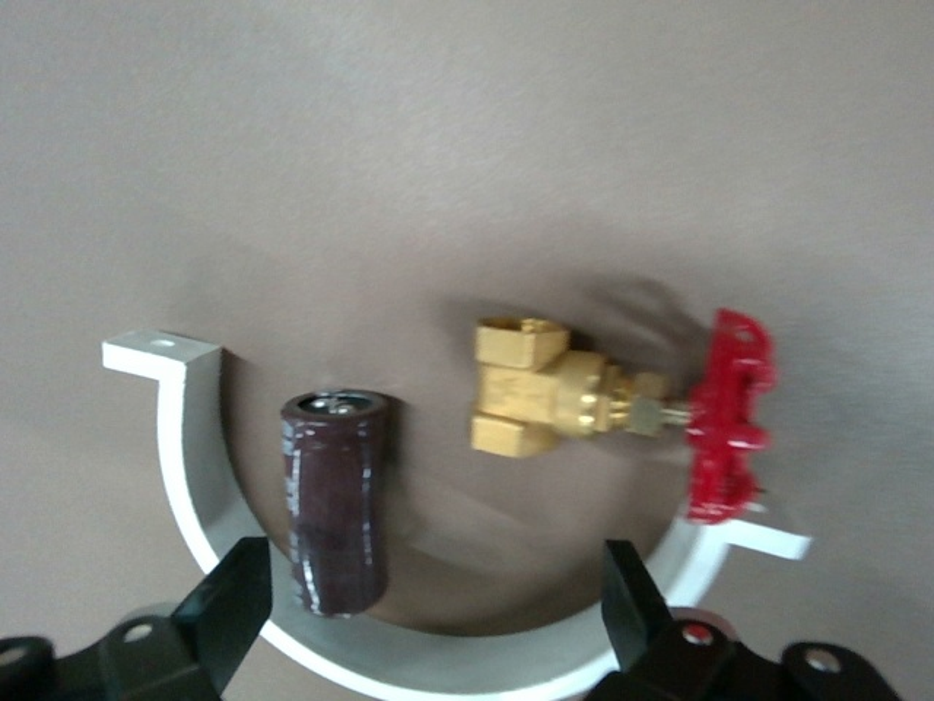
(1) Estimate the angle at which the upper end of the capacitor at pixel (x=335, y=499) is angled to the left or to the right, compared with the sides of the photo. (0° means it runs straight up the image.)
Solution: 1 deg to the left
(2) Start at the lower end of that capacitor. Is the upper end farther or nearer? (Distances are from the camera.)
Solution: nearer
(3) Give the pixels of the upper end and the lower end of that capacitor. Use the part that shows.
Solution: (x=334, y=391) and (x=336, y=617)
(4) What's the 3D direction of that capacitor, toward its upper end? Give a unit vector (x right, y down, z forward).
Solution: [0.04, -0.98, -0.19]
